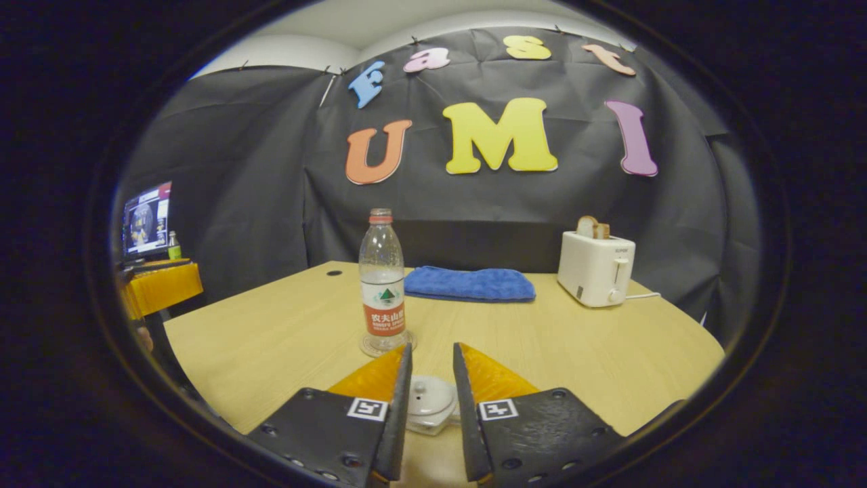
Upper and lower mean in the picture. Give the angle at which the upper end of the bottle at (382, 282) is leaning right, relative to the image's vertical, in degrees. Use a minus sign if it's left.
-4

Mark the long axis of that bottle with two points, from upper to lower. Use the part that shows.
(379, 209) and (390, 354)

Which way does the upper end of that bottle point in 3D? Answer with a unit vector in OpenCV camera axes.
[-0.01, -1.00, -0.06]

